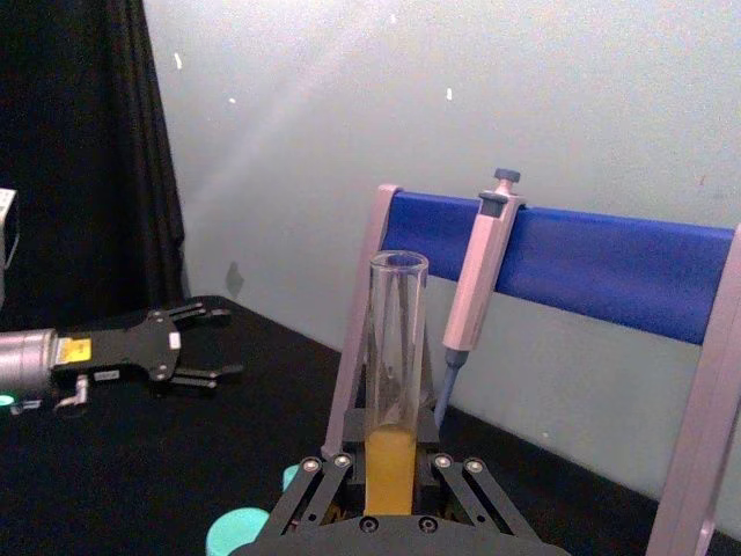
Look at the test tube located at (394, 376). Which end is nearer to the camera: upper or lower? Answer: the upper end
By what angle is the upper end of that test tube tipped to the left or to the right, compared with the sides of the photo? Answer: to the right by 4 deg
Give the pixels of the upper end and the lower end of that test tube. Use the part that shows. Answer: (402, 251) and (385, 516)
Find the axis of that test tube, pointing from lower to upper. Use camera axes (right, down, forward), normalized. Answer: (0.04, -0.94, -0.34)
